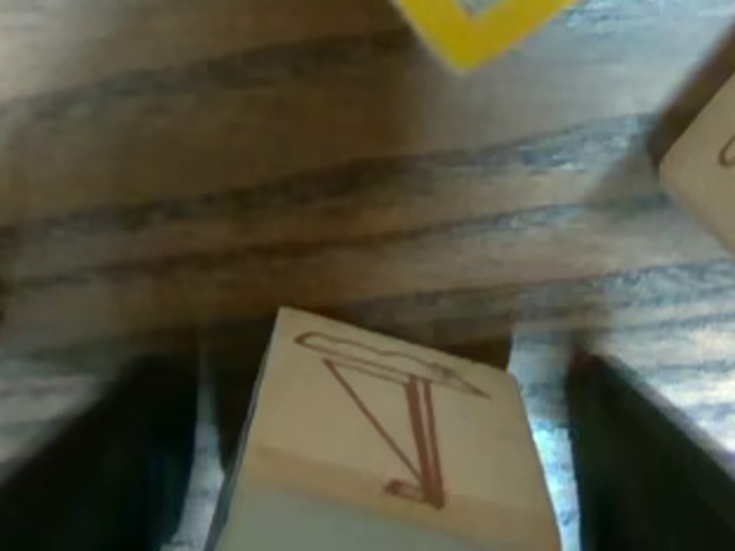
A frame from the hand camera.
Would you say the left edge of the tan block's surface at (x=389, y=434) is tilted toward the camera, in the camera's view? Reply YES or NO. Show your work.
Normal (right, down, forward): (0.30, -0.84, -0.45)
Result: YES
